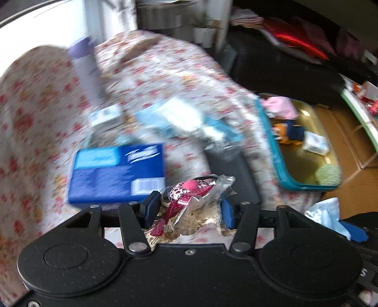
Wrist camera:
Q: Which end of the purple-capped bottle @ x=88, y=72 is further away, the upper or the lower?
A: Lower
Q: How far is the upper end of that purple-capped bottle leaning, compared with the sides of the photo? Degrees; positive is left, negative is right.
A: 17
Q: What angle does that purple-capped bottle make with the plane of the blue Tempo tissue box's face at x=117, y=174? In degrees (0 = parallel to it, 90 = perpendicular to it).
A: 88°
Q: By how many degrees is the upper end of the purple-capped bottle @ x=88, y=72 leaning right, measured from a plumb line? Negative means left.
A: -1
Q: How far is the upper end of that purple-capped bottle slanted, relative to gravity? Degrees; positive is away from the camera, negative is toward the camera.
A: 1
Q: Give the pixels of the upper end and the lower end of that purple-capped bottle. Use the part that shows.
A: x=79, y=37 and x=100, y=105
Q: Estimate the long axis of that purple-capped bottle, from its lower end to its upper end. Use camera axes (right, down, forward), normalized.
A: [0.03, -0.58, -0.81]
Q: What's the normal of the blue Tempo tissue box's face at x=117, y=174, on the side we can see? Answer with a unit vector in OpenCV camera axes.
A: [0.03, -0.55, -0.83]
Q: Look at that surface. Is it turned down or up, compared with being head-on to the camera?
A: Up
